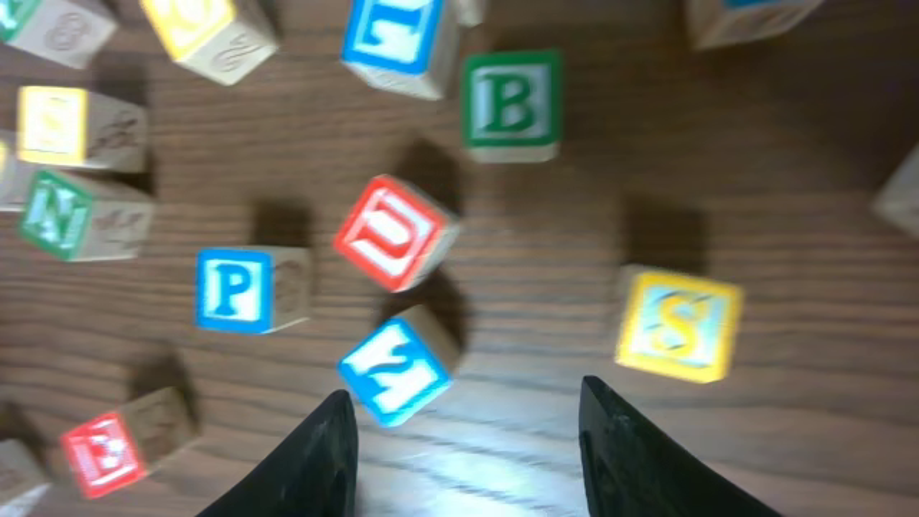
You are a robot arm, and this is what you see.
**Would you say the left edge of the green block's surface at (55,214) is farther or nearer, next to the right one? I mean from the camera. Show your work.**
Normal (right, down, forward): x=-0.18, y=0.07, z=-0.98
Result: Farther.

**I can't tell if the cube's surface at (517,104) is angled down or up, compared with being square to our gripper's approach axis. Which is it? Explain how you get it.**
Normal (right, down, forward): x=-0.17, y=0.07, z=-0.98
Fingers: x=0.00, y=-0.42, z=0.91
Result: Up.

